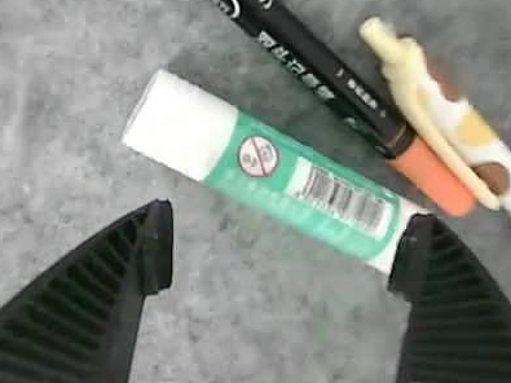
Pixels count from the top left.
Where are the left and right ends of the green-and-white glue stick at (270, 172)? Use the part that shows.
(137, 104) and (411, 244)

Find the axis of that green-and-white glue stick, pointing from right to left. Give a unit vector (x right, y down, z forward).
[-0.86, -0.43, -0.30]

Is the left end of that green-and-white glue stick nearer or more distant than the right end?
nearer

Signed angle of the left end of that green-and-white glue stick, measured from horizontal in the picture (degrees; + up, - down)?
27

